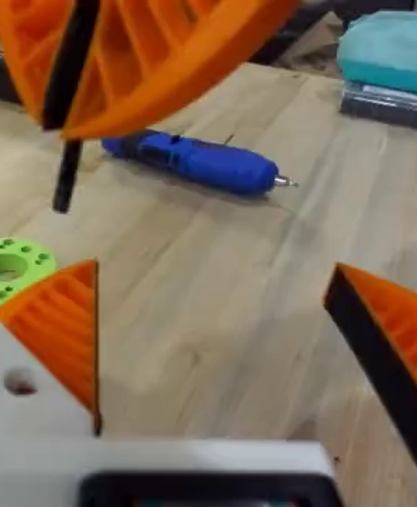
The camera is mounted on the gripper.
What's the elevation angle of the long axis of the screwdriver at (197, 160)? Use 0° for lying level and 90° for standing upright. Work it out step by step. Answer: Ends: right (296, 186); left (102, 136)
Axis, left to right (right, down, forward): x=0.92, y=0.32, z=-0.24
Up: x=0.16, y=-0.79, z=-0.59
Result: 2°
